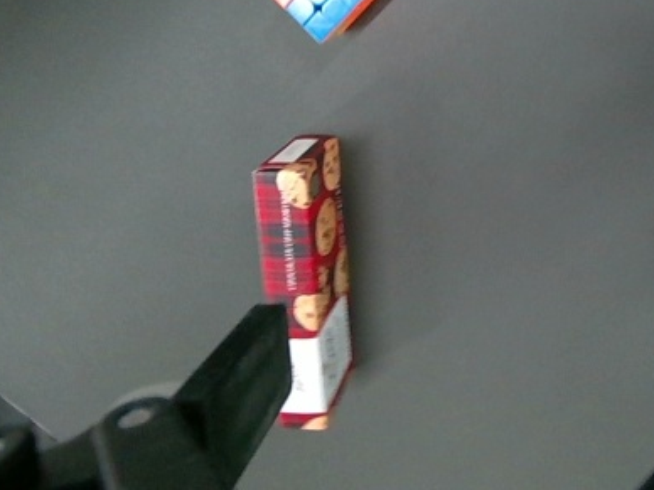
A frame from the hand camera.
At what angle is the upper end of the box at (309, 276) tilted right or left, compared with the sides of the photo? 8° left
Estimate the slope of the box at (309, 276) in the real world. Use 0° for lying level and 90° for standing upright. 2°
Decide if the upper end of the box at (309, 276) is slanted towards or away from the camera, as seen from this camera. Towards
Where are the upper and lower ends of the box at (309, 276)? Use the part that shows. (290, 137) and (329, 427)
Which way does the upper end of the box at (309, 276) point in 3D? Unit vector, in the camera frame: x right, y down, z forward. (-0.13, -0.88, -0.47)
